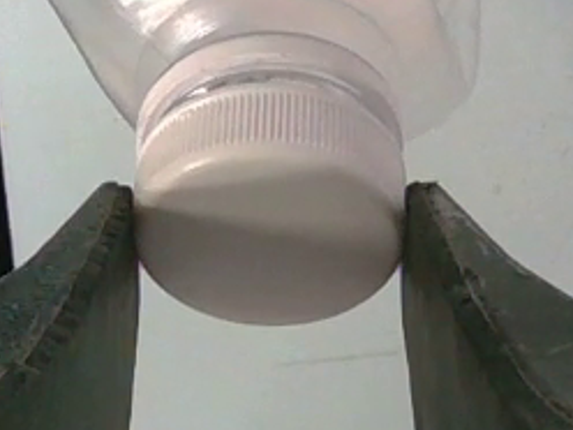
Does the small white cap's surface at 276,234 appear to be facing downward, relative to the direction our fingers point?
No
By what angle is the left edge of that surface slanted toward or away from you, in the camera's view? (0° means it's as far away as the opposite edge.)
2° toward
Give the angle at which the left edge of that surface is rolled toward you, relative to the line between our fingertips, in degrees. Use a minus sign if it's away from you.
2
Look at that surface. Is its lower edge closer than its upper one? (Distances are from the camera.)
No
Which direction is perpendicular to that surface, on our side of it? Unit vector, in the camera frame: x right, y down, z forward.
[0.04, 0.59, -0.80]
